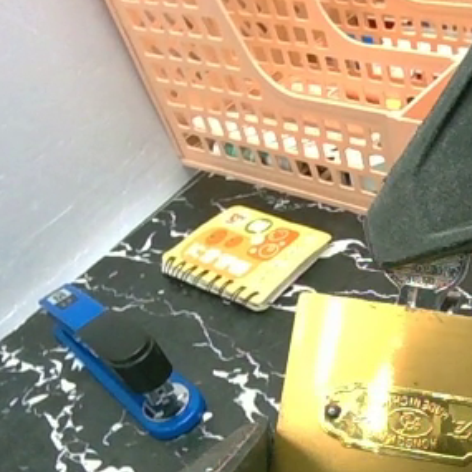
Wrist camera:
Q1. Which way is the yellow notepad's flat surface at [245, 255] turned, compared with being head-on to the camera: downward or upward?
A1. Up.

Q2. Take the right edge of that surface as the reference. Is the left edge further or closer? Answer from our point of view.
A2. Further.

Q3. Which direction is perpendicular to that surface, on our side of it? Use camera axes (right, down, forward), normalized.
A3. (-0.29, -0.79, -0.54)

